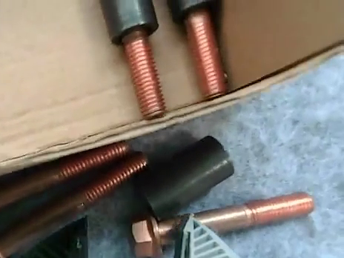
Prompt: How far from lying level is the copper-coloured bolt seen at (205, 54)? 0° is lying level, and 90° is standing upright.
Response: 2 degrees

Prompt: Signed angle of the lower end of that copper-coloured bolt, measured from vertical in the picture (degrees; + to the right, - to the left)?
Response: 13

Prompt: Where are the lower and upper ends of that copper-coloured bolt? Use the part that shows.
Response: (215, 96) and (195, 9)

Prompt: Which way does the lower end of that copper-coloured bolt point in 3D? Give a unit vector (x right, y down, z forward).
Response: x=0.26, y=0.97, z=0.02

